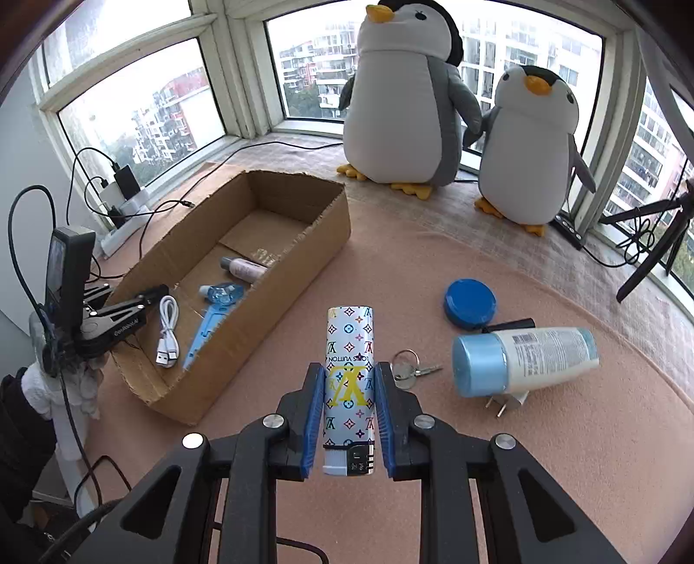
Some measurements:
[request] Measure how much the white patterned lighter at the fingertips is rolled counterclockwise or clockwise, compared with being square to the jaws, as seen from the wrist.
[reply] 2 degrees CCW
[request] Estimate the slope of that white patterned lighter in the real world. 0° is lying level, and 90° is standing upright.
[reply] 6 degrees
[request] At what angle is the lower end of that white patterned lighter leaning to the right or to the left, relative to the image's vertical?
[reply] 1 degree right
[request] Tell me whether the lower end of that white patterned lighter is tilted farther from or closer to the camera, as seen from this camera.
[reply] Closer
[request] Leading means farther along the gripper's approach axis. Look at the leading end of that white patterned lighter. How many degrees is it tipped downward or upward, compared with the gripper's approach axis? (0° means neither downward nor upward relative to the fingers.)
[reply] 47 degrees up
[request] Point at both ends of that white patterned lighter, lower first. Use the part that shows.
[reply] x=351, y=475 and x=347, y=306
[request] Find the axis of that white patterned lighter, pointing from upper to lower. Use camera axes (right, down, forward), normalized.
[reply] x=0.02, y=0.84, z=-0.54
